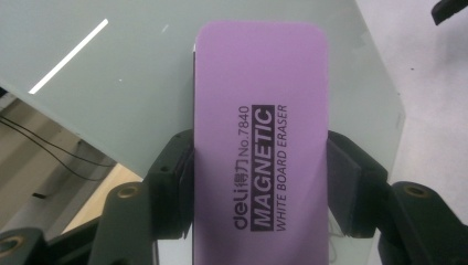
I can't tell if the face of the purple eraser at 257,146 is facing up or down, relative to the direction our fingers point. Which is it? up
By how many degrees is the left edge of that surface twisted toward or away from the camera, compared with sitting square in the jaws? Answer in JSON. {"direction": "toward", "degrees": 4}
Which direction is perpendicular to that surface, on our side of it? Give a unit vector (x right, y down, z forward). x=0.07, y=-0.04, z=-1.00
